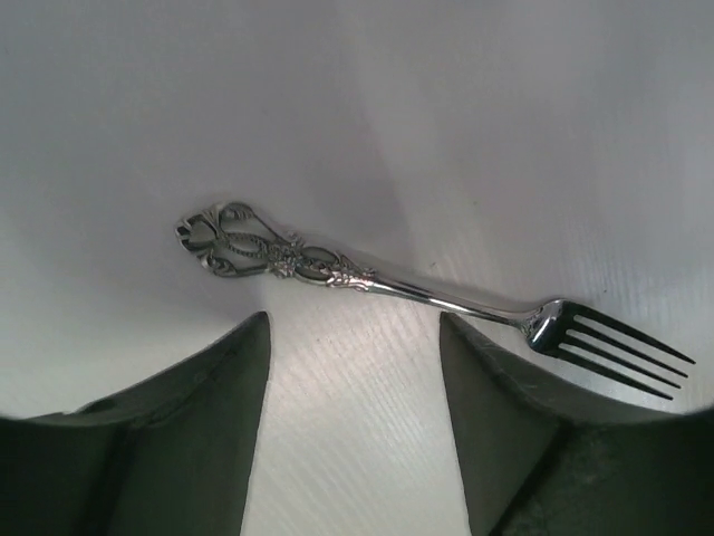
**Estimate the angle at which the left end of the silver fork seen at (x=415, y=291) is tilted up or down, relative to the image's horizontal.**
up by 16 degrees

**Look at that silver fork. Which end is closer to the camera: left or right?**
left

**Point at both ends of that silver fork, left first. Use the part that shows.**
(x=177, y=224) and (x=693, y=368)

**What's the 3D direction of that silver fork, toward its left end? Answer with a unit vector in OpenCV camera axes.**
x=-0.91, y=-0.26, z=-0.34

